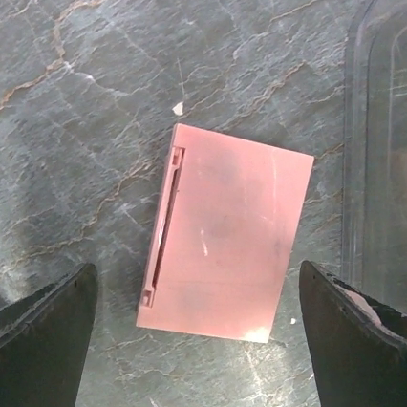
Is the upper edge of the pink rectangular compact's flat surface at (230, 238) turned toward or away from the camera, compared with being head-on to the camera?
Toward the camera.
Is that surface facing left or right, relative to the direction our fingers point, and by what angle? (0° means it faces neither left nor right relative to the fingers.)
14 degrees right.
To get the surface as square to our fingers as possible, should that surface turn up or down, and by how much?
Turn it 41 degrees down.
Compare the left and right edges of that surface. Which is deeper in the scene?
The right edge.
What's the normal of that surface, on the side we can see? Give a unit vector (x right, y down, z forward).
[0.20, 0.13, -0.97]
